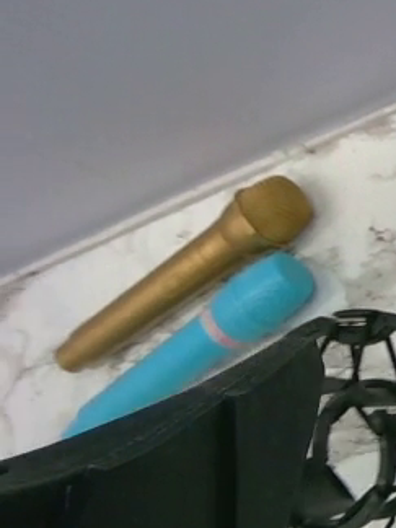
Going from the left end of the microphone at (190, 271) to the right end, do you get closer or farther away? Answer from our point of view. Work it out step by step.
Ends: right (301, 189); left (61, 365)
Axis, left to right (right, down, forward): (0.62, -0.51, -0.60)
Result: Closer.
